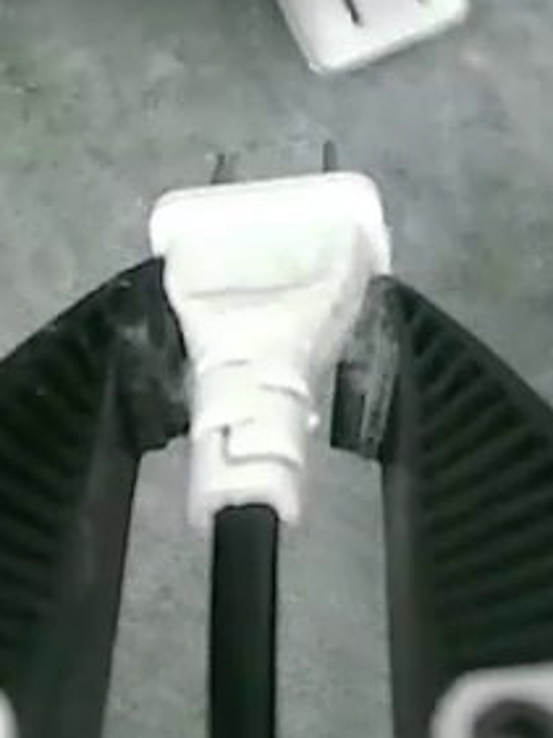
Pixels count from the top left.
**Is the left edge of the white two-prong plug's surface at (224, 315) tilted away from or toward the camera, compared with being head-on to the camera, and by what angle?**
away from the camera by 6°

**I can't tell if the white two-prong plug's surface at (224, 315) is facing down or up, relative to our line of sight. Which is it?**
up

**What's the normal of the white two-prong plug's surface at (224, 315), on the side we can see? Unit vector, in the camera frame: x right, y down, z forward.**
[-0.06, -0.45, -0.89]

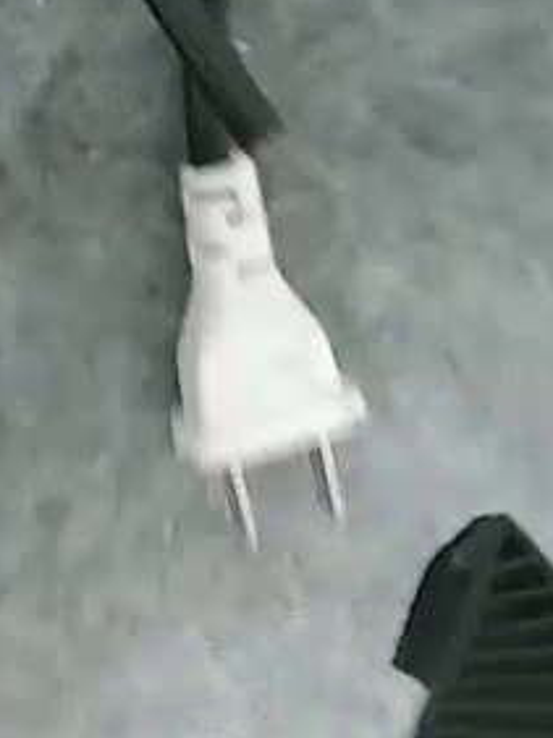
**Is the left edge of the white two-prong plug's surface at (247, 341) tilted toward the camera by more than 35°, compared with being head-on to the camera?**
no

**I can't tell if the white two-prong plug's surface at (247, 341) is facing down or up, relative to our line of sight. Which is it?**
down

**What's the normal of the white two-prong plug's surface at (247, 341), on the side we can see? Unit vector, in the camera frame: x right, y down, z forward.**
[0.37, 0.33, -0.87]

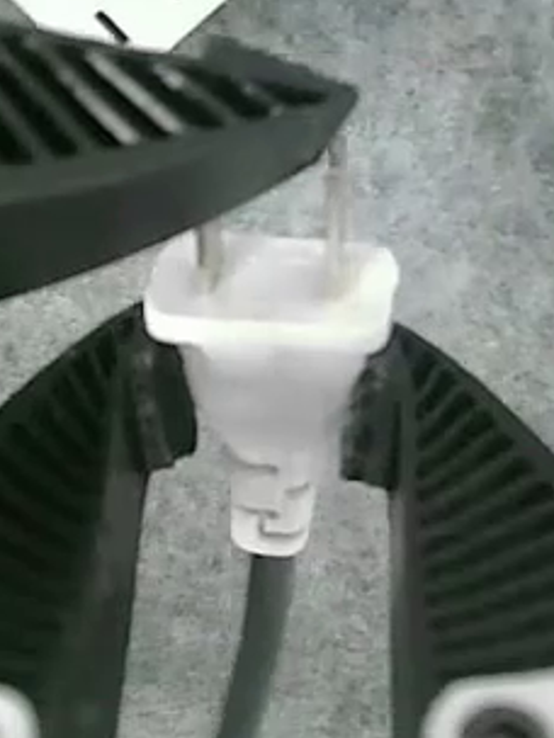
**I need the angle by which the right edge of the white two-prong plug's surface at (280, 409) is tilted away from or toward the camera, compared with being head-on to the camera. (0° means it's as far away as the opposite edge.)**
toward the camera by 6°

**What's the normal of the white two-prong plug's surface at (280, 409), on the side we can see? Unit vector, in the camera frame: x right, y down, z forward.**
[-0.07, 0.70, -0.71]

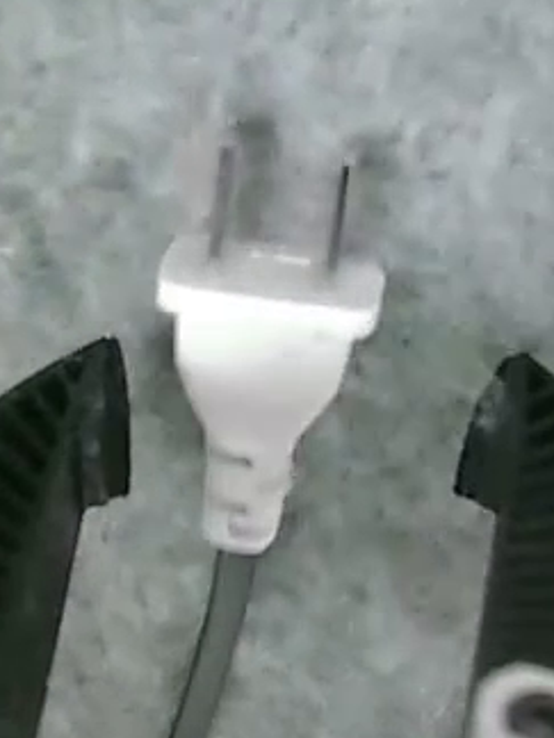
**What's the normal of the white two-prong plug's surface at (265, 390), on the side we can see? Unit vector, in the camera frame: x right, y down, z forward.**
[0.02, 0.58, -0.81]

